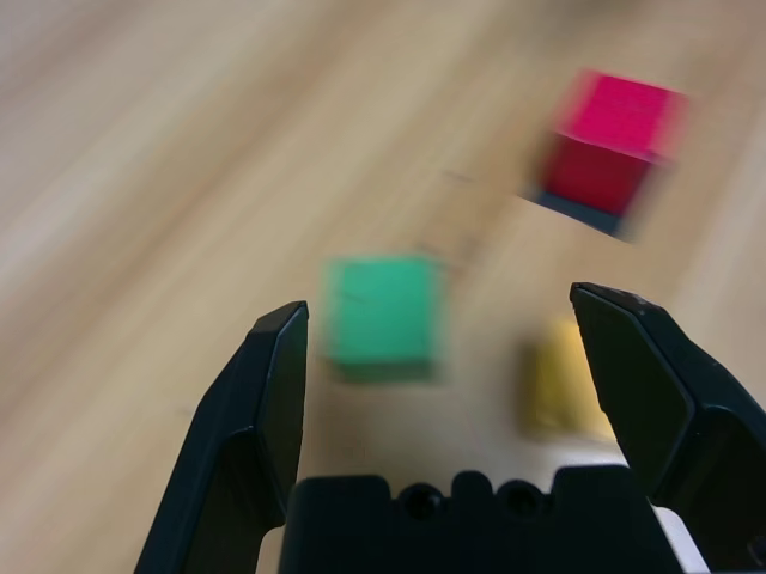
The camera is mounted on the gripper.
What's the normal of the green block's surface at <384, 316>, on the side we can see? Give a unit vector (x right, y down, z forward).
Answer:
[-0.14, -0.41, -0.90]
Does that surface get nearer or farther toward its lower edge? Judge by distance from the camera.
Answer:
Nearer.
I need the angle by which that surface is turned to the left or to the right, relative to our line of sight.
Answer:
9 degrees to the left.
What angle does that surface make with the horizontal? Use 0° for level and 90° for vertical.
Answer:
1 degree.
